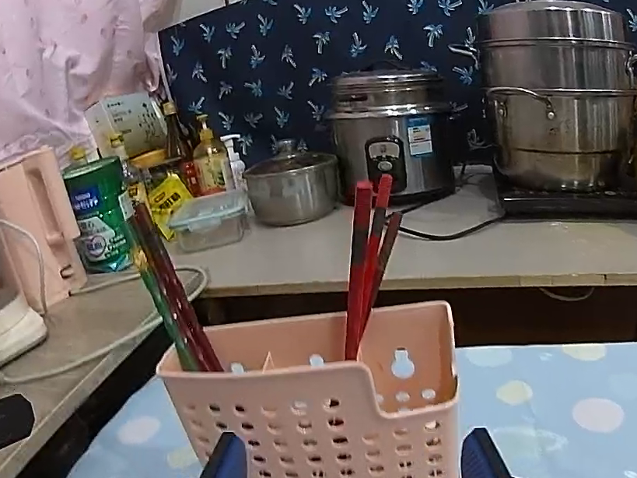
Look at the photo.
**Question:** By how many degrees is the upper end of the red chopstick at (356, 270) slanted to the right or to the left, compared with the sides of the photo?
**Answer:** right by 5°

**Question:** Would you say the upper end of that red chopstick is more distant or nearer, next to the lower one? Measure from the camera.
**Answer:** nearer

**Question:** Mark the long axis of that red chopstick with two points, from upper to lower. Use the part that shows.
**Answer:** (365, 180) and (348, 359)

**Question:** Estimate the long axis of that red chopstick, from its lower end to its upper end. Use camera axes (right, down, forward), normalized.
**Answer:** (0.04, -0.88, -0.47)

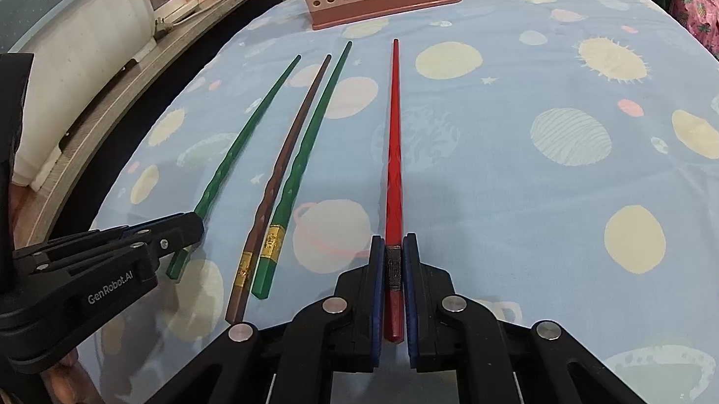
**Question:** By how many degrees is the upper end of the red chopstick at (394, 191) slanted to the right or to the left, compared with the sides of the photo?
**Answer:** 0°

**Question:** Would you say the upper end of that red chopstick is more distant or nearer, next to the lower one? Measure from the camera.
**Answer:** more distant

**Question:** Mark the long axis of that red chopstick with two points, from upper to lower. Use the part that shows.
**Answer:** (395, 39) and (394, 342)

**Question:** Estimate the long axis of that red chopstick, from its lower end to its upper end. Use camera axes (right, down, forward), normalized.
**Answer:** (0.08, -0.80, 0.60)

